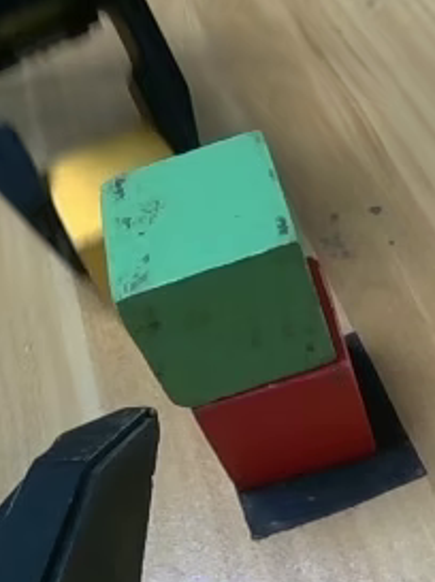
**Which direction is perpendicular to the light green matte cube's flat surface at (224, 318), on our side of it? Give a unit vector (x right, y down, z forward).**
[0.15, 0.63, -0.76]

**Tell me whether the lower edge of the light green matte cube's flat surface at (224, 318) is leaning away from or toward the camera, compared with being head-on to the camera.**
Away

